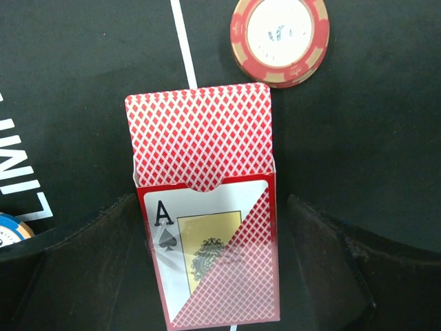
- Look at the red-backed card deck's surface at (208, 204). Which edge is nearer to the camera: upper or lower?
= The upper edge
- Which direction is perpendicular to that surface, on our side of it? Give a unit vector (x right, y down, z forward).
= x=0.05, y=0.29, z=-0.96
